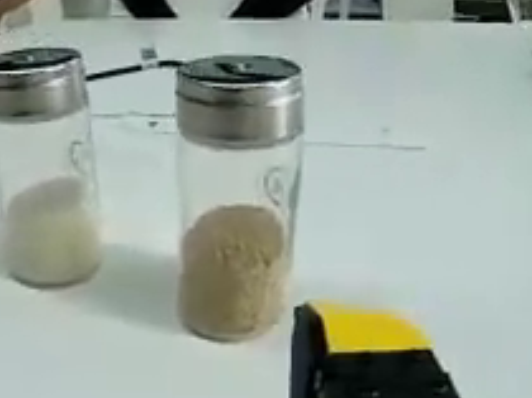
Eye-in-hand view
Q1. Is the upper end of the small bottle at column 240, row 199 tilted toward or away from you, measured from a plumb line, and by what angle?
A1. 1 degree away from me

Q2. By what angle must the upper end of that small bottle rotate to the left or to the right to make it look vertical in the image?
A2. Turn it 1 degree to the left

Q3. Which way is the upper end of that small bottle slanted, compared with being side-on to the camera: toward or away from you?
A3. Toward me

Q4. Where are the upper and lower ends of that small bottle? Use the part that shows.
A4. column 237, row 56 and column 232, row 341

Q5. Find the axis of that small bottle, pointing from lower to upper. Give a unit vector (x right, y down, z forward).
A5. (0.02, -0.89, -0.45)

